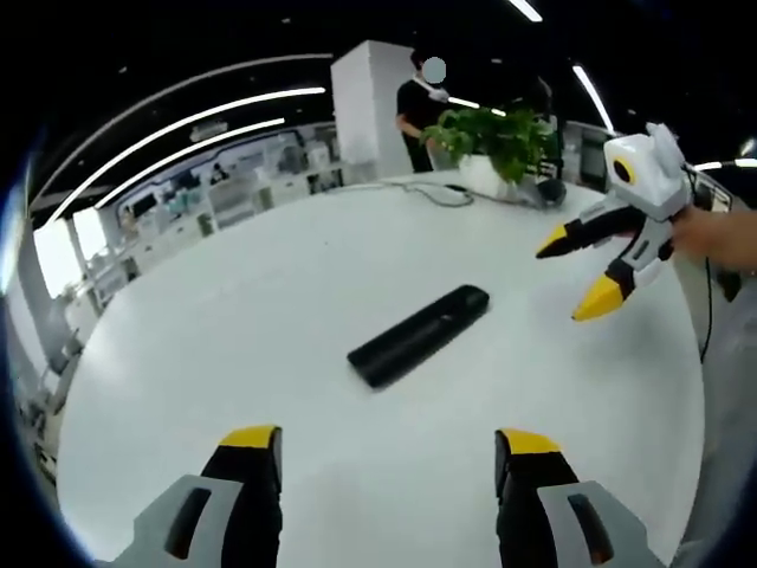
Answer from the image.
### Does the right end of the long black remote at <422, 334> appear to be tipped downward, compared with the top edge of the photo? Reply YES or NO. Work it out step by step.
Ends: right <485, 290>; left <358, 375>
Result: NO

